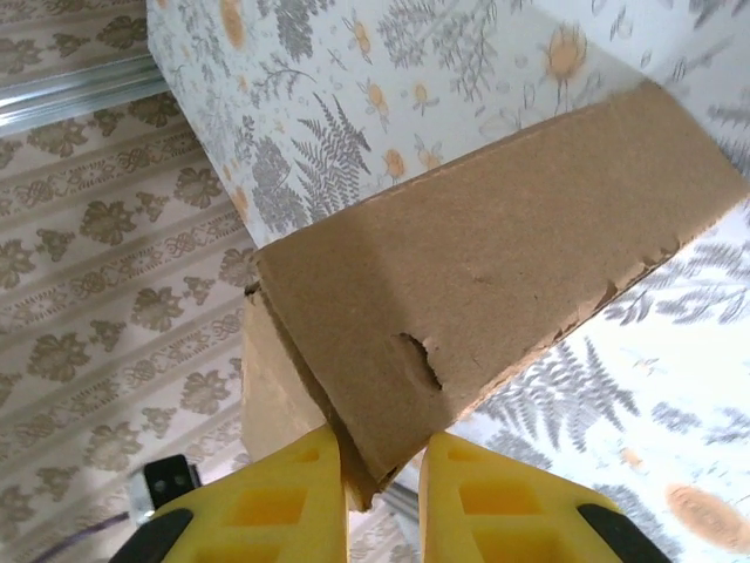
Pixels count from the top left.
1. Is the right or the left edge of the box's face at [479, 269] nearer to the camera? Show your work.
Normal (right, down, forward): [0.27, -0.34, -0.90]
Result: Left.
